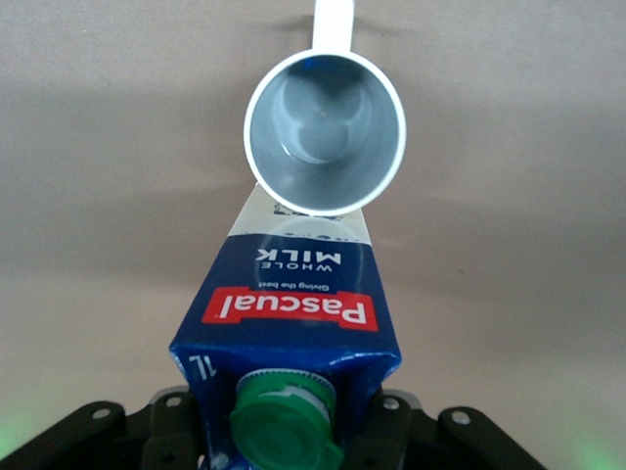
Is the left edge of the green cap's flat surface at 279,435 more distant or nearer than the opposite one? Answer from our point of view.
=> More distant
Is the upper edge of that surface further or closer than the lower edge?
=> Closer
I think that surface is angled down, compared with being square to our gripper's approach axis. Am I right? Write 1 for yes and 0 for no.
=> 1
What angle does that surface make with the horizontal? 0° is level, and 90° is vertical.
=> 7°
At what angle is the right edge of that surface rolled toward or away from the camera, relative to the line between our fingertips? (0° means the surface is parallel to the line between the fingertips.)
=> 7° toward
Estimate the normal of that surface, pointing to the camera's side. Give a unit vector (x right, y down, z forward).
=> (-0.13, 0.38, -0.91)
